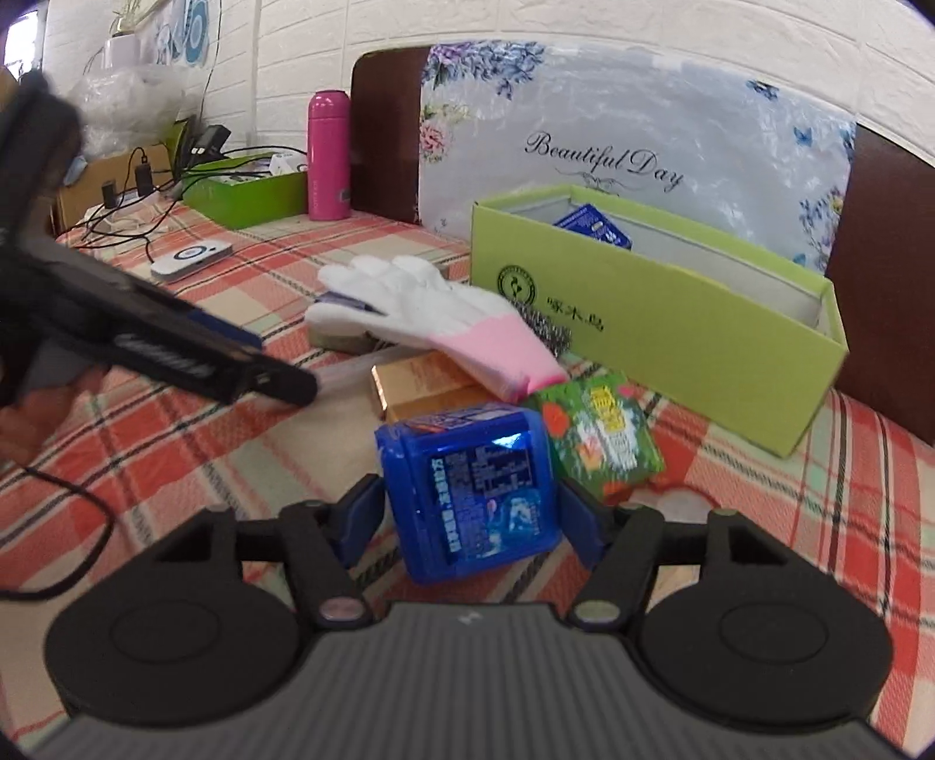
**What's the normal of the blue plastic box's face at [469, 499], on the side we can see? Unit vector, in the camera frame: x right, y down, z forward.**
x=0.19, y=-0.15, z=-0.97

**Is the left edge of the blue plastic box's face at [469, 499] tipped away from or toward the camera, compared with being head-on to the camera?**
toward the camera

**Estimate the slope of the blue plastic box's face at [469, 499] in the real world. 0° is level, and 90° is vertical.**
44°

